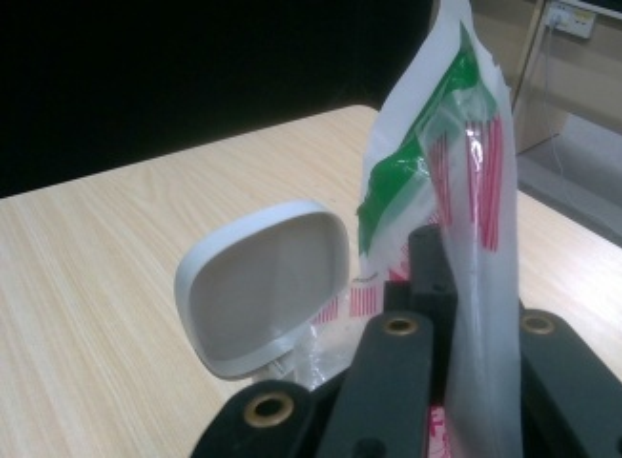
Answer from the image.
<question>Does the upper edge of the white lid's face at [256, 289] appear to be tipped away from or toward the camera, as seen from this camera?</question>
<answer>toward the camera</answer>
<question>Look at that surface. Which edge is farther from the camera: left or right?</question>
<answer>the right edge</answer>
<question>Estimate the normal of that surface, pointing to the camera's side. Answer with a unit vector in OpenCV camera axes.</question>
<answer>x=0.58, y=0.50, z=-0.64</answer>
